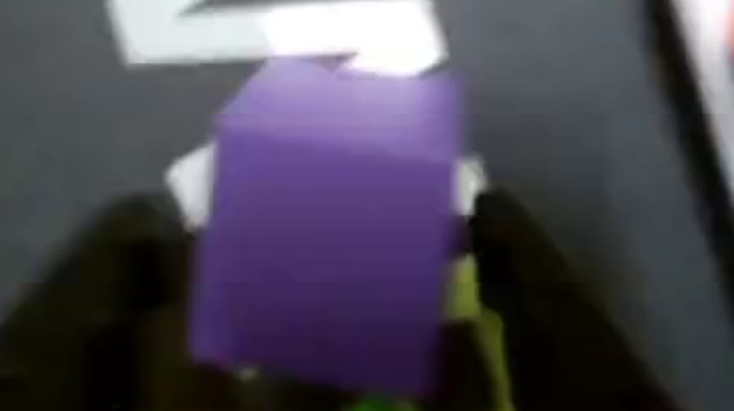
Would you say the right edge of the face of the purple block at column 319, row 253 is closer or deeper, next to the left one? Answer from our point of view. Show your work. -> Normal (right, down, forward): [-0.11, 0.43, -0.90]
Result: closer
